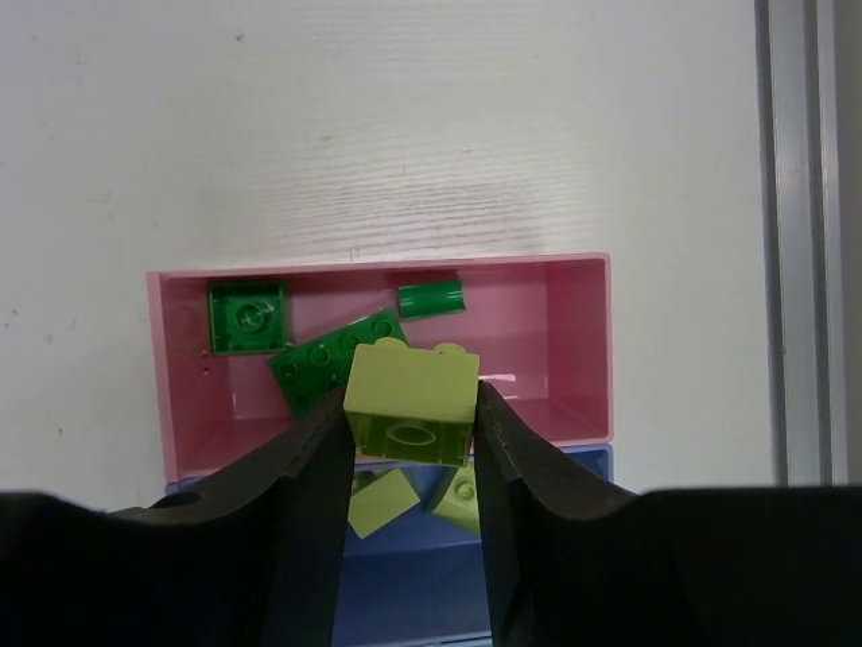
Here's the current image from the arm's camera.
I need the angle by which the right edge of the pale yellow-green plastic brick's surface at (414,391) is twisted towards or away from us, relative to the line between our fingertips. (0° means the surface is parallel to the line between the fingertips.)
2° away
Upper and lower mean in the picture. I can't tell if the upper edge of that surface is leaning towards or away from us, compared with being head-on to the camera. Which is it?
away
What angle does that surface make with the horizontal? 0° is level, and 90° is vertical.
41°
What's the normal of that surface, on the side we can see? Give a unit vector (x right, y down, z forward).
[0.02, -0.60, -0.80]
